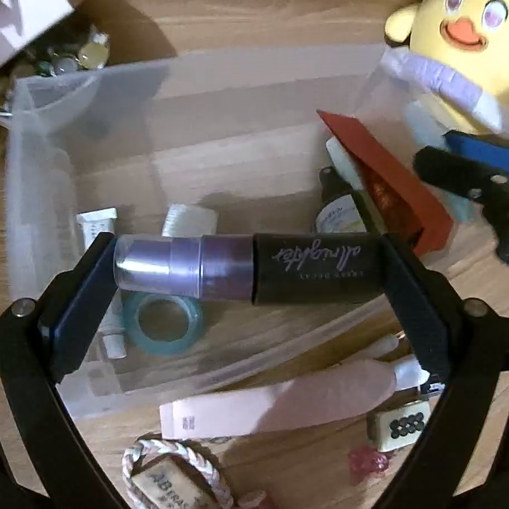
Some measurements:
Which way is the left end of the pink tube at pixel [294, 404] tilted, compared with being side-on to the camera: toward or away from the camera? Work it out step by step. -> Ends: left [159, 420]; right [424, 363]
Axis, right to left (right, down, forward): (-0.95, 0.03, -0.32)
Result: toward
